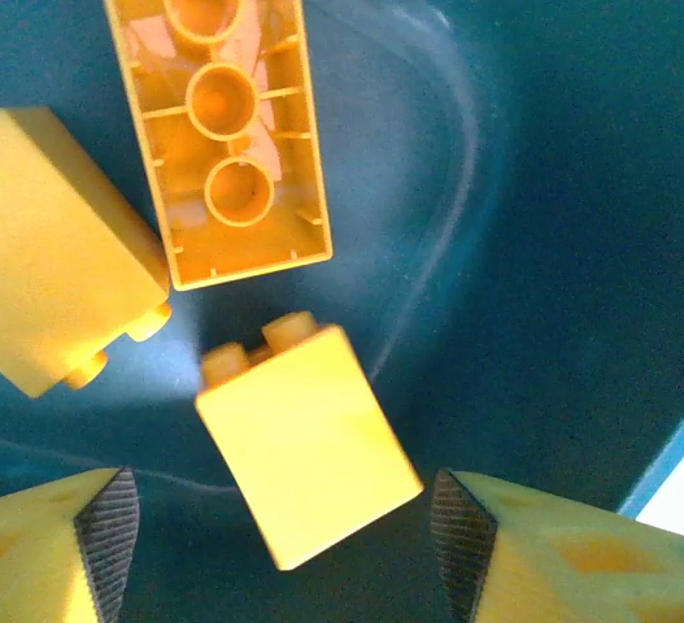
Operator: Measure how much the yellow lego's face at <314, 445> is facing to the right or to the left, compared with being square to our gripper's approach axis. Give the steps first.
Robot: Normal (right, down, forward): x=0.22, y=0.09, z=-0.97
Fingers: x=-0.09, y=-0.46, z=0.89
Result: Right by 7 degrees.
